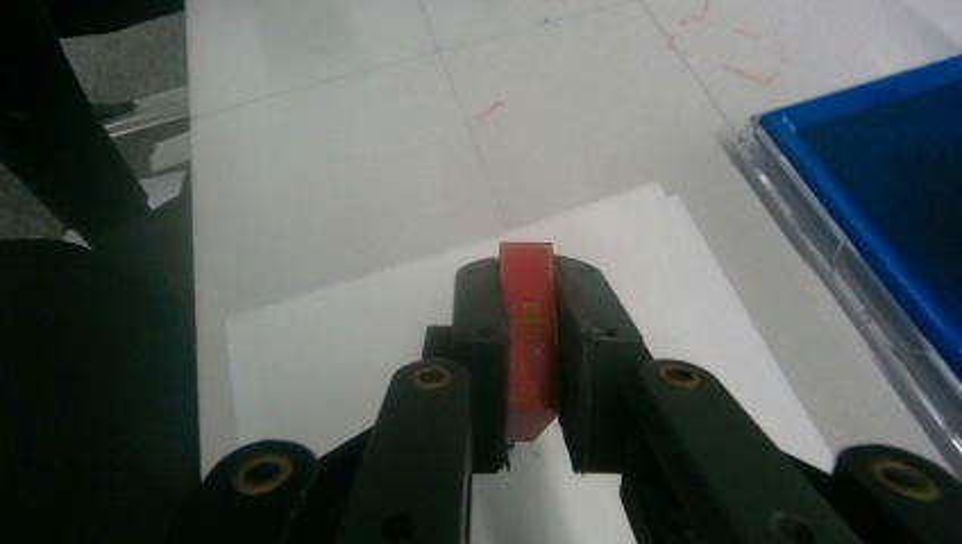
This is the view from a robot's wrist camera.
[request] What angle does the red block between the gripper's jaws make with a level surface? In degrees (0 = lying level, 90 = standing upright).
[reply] 2 deg
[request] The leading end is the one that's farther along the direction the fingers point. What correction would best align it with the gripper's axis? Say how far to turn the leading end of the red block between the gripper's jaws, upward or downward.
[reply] turn it down by 44 deg
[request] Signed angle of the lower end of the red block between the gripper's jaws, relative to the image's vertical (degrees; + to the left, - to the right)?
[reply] -2
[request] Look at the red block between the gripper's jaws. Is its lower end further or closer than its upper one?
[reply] closer
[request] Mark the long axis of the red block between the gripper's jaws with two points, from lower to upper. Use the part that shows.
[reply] (536, 440) and (528, 242)
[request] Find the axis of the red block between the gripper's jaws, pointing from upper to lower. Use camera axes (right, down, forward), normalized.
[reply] (-0.01, 0.88, -0.47)
